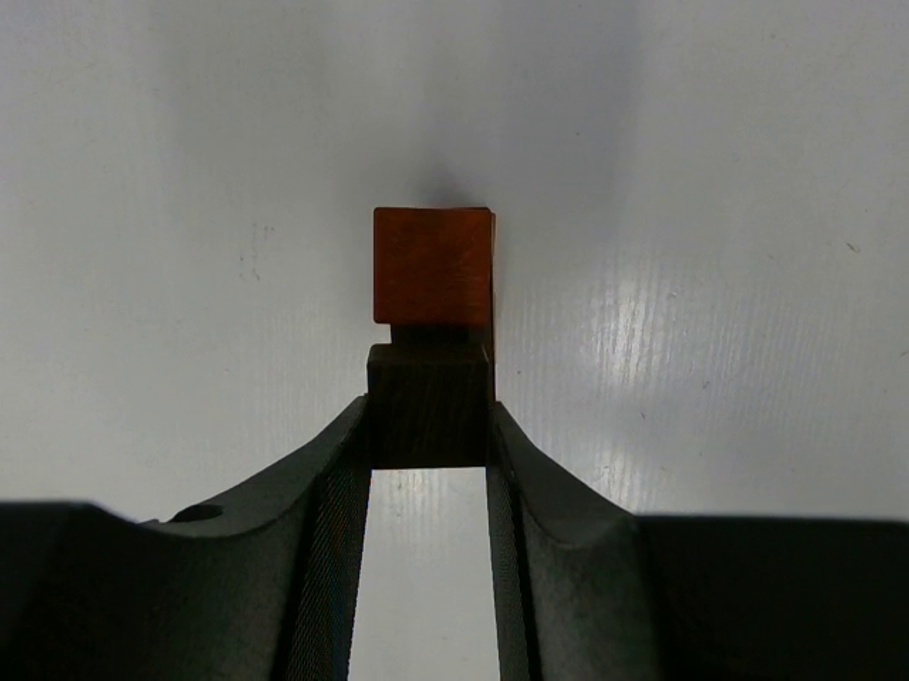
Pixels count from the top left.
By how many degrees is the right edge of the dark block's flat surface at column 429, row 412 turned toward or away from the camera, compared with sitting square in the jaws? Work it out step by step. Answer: Normal (right, down, forward): x=0.05, y=0.17, z=-0.98
Line between the fingertips: x=1.00, y=0.01, z=0.00
Result: away by 3°
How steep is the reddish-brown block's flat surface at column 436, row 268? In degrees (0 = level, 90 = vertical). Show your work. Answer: Normal (right, down, forward): x=0.02, y=0.08, z=-1.00
Up: x=-0.03, y=0.22, z=-0.97
Result: 9°
